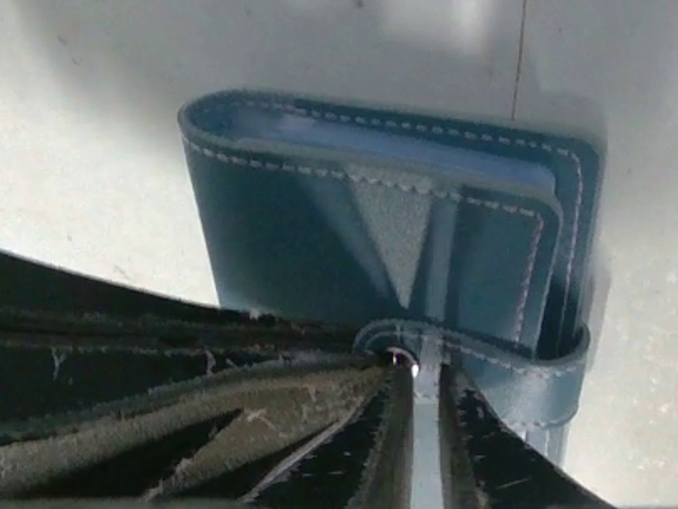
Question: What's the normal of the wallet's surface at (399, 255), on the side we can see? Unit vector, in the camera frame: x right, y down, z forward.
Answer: (-0.42, 0.56, -0.72)

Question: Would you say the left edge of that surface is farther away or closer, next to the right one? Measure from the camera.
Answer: Farther away.

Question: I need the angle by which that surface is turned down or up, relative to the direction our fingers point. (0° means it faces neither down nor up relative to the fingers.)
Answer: Up by 11°.

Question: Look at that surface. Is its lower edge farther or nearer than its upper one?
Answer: Farther.

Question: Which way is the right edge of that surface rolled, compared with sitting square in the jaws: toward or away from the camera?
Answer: Toward.

